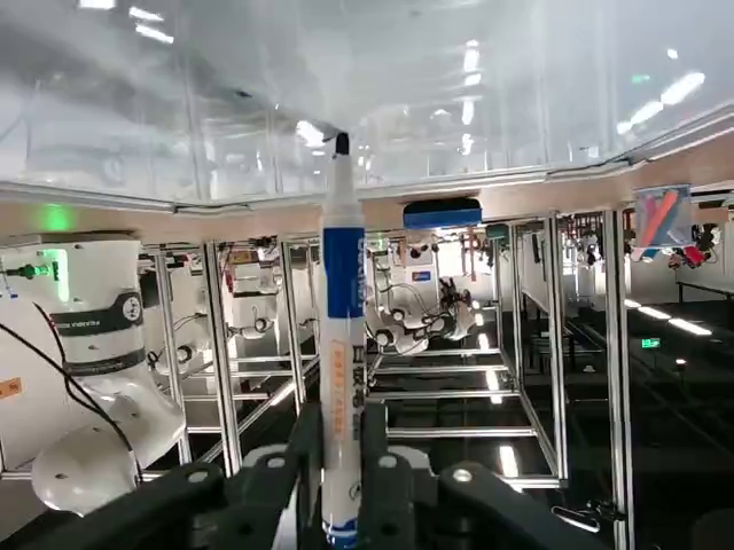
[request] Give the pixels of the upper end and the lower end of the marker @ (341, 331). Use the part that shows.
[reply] (343, 134) and (340, 548)
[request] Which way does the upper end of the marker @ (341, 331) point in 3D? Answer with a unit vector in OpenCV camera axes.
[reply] [0.02, -0.99, -0.12]
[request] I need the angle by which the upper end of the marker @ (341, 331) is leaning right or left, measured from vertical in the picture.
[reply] Right by 1 degree
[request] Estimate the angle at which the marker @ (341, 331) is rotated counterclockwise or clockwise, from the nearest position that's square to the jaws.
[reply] Clockwise by 1 degree
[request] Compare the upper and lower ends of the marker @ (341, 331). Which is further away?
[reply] Lower
